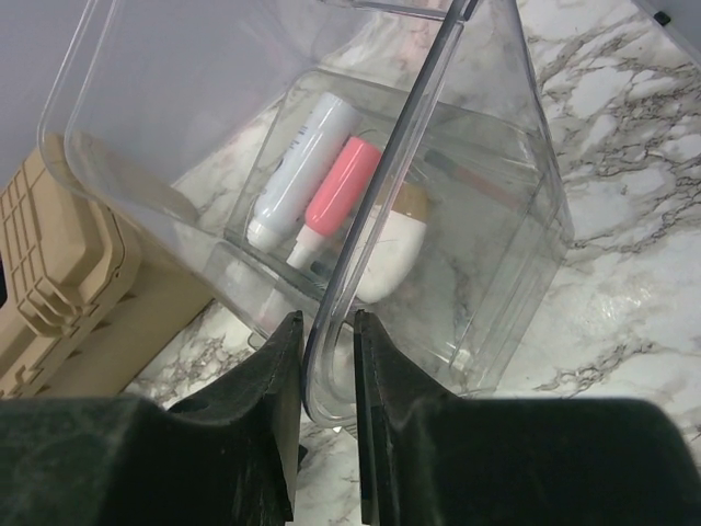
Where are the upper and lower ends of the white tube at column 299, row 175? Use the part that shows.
column 342, row 100 and column 258, row 249
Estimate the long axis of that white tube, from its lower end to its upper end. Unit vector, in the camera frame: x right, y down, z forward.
x=0.50, y=-0.86, z=-0.10
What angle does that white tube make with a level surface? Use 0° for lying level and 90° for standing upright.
0°.
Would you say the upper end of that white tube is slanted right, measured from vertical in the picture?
Yes.
